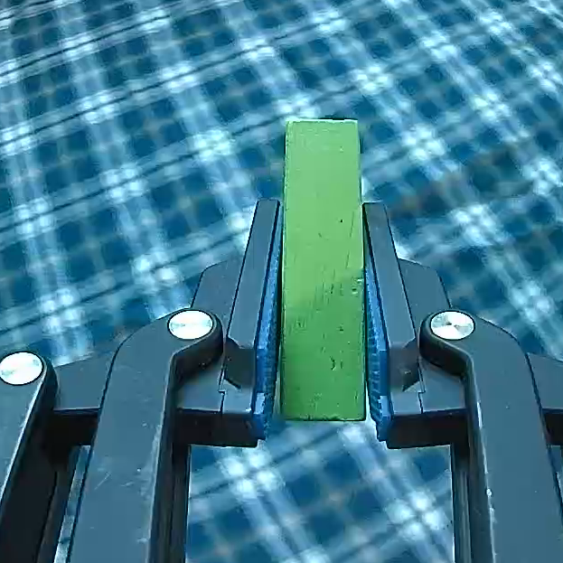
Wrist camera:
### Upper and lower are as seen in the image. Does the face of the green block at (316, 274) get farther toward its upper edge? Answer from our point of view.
yes

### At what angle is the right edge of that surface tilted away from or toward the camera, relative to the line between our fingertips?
0°

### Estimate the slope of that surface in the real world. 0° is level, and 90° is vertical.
6°

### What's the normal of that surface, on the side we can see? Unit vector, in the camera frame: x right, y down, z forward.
[-0.05, -0.23, -0.97]

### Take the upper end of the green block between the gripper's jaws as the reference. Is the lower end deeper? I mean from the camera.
no

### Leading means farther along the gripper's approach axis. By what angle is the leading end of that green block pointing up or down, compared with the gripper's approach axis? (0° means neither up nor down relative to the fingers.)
up by 40°

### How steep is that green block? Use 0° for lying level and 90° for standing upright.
6°

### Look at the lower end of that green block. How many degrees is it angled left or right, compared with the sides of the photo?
right by 1°

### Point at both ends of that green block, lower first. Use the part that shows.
(325, 421) and (320, 120)

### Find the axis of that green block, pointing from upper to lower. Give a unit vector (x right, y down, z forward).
[-0.01, 0.98, -0.22]

